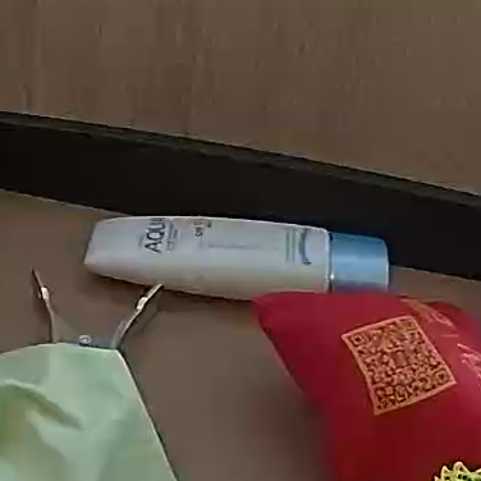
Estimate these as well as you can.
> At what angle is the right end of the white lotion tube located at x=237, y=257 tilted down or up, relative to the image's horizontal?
3 degrees down.
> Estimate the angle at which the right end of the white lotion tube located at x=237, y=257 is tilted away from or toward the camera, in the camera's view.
0 degrees.
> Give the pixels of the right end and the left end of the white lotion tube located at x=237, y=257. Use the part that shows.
x=389, y=265 and x=85, y=250
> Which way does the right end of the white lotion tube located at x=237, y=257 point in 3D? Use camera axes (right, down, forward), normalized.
x=1.00, y=0.05, z=0.00
